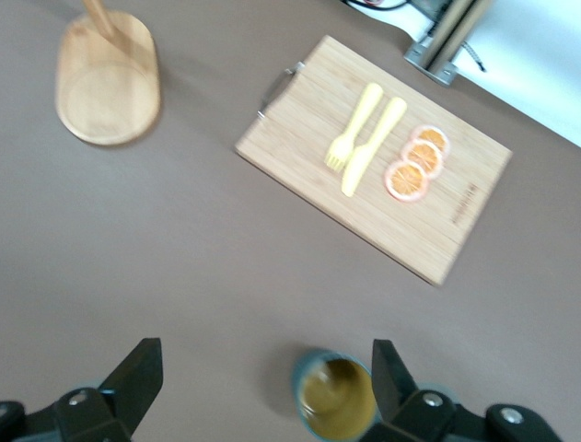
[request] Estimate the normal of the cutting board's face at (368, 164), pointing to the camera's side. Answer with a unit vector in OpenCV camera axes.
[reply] (0.08, -0.26, -0.96)
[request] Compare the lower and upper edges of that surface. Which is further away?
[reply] Upper
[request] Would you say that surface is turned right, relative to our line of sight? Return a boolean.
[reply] True
